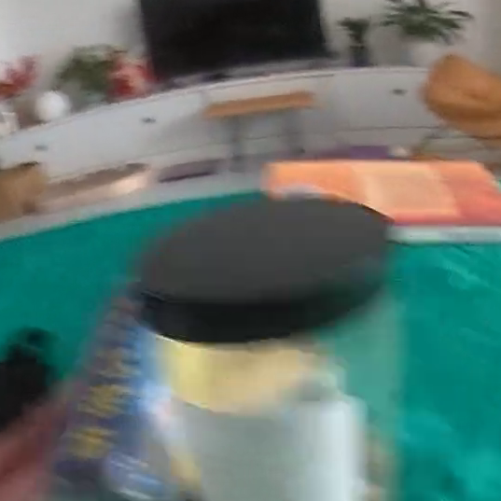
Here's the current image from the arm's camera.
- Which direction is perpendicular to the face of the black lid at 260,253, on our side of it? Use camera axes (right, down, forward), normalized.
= [-0.15, -0.89, -0.43]
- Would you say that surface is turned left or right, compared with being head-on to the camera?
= Left
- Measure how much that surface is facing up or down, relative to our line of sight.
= Up by 64°
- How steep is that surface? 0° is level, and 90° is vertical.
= 3°
